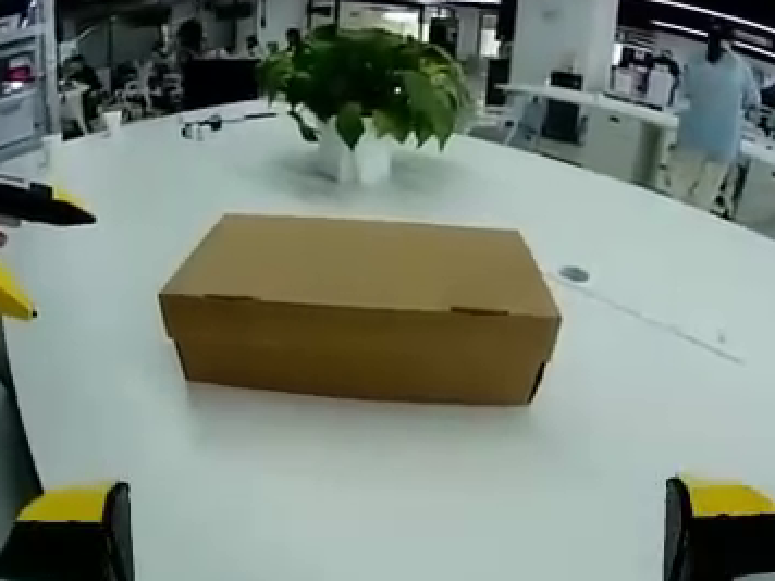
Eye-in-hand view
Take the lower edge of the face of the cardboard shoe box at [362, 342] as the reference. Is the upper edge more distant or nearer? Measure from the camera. nearer
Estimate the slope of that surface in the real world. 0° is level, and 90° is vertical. 87°
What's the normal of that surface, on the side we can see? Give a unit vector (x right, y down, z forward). x=-0.05, y=0.55, z=-0.84
